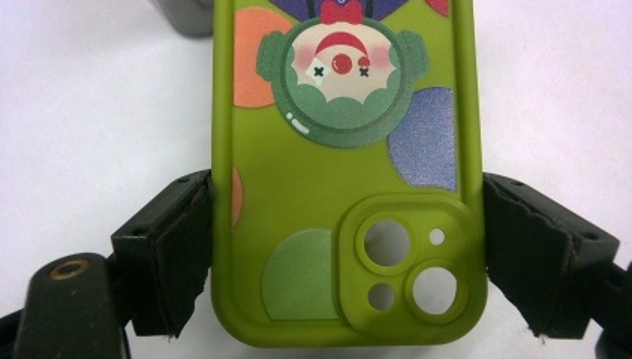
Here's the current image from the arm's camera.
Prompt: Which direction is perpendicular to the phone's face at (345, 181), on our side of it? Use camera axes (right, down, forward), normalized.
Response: [-0.01, -0.09, -1.00]

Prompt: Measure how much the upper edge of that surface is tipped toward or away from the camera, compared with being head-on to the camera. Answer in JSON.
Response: {"direction": "away", "degrees": 5}

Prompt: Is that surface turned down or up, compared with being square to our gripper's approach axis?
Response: Up.

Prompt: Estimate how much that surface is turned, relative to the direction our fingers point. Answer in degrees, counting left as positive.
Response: 1

